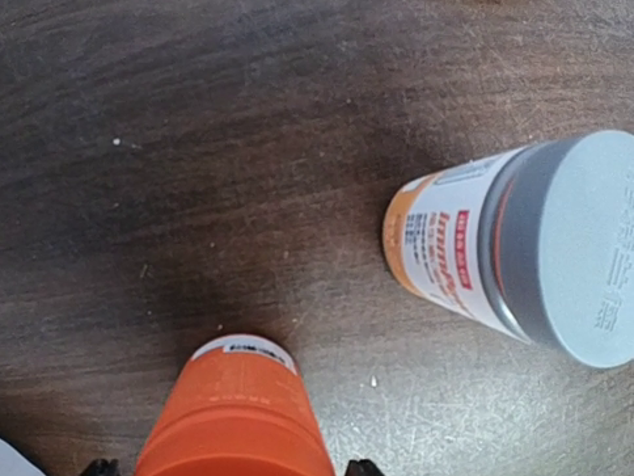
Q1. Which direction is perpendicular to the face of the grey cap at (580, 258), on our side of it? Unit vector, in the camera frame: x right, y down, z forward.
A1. [0.10, 0.05, -0.99]

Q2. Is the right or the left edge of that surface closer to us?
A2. Left

